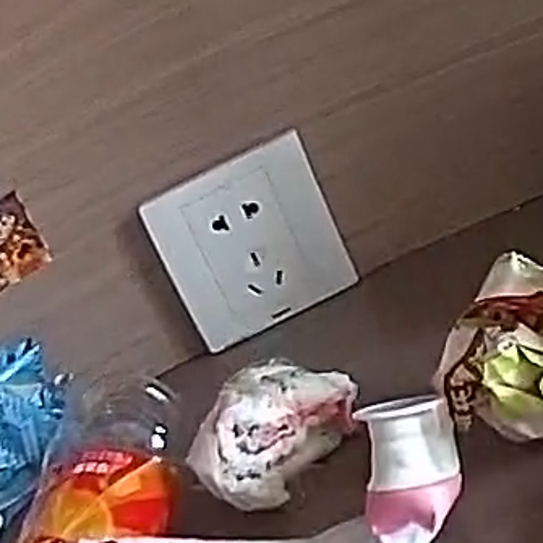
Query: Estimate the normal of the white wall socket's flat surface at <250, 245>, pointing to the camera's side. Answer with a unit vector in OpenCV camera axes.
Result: [0.02, 0.37, -0.93]
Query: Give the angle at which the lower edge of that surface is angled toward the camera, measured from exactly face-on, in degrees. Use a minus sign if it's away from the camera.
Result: -20
